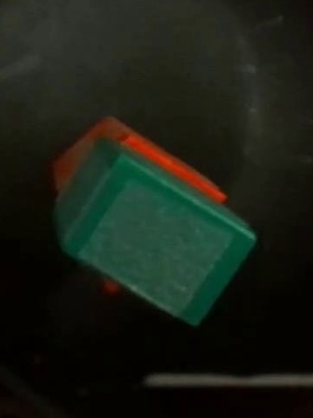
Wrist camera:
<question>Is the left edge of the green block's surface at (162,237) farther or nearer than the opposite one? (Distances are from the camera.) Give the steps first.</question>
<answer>Normal (right, down, forward): (0.13, 0.23, -0.96)
Result: nearer</answer>
